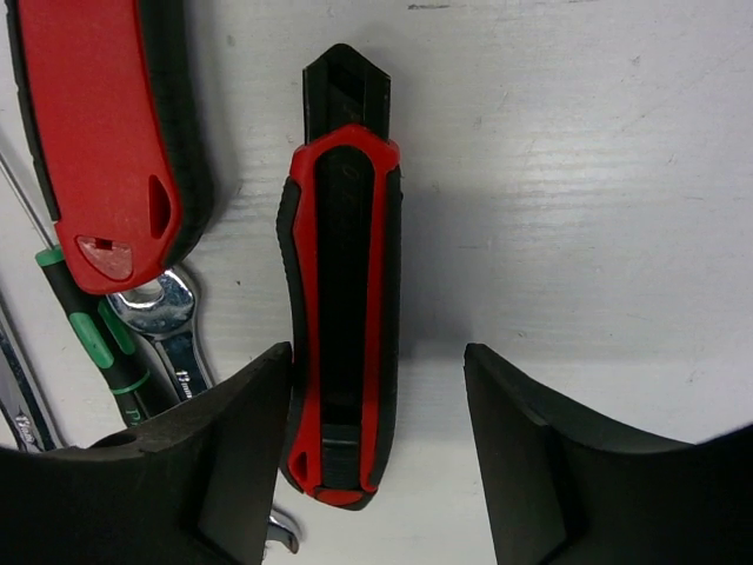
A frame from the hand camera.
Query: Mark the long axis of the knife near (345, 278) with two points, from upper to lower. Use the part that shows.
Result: (351, 44) and (340, 510)
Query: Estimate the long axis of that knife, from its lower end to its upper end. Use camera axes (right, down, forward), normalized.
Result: [0.05, -0.91, -0.41]
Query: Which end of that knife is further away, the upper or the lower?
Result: Lower
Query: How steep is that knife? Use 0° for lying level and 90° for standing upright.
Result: 5°
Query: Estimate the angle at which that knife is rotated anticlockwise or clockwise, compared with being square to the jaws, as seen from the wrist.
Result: 4° clockwise
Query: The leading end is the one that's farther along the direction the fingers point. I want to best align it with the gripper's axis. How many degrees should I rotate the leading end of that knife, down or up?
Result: Turn it 66° down
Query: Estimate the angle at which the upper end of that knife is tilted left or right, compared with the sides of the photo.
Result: 1° right
